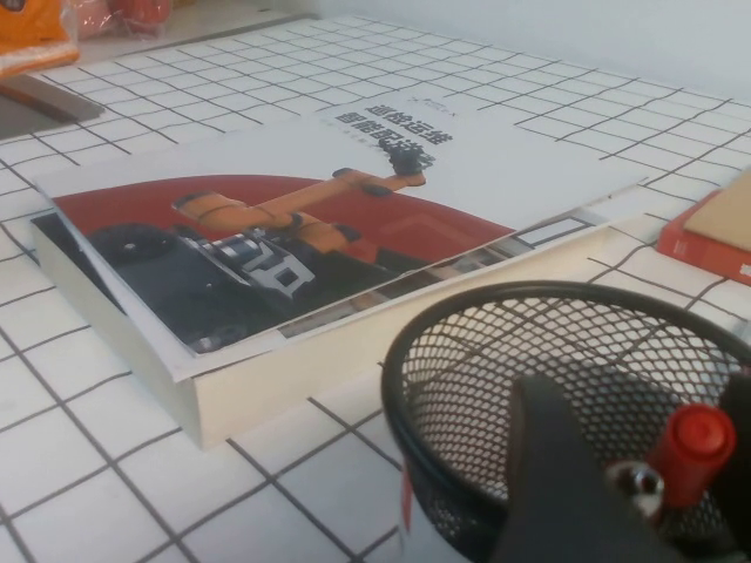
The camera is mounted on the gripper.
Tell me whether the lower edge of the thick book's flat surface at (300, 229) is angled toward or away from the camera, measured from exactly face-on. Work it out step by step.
Normal (right, down, forward): x=0.01, y=-0.85, z=-0.53
Result: toward the camera
